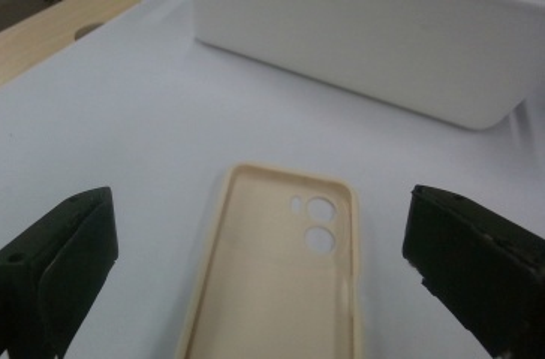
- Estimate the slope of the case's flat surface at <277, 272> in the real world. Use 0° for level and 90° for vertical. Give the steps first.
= Normal (right, down, forward): [0.18, -0.60, -0.78]
Up: [0.18, -0.60, -0.78]
Result: 0 deg
